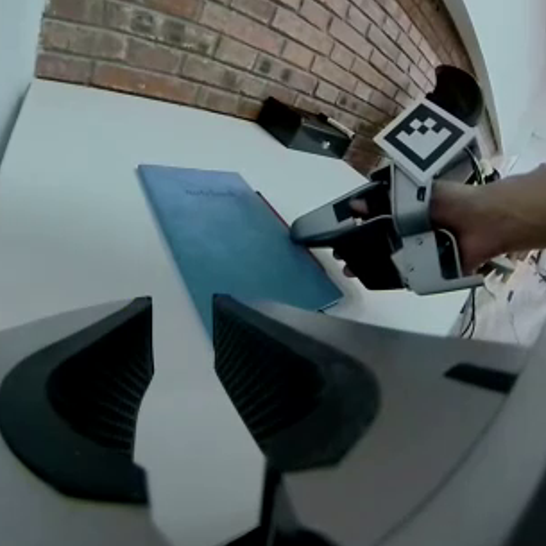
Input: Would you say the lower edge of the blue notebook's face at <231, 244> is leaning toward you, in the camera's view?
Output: Yes.
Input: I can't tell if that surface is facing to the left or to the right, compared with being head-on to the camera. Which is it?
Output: Right.
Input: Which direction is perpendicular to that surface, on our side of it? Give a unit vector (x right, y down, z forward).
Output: (0.50, -0.58, -0.64)
